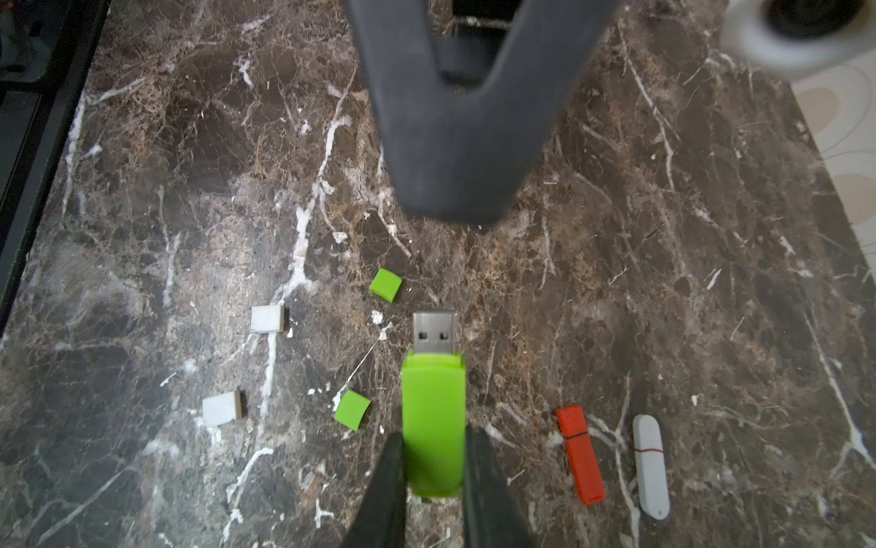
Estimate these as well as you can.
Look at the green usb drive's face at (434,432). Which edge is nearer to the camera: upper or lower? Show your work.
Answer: Normal (right, down, forward): [0.00, 0.13, -0.99]
Result: upper
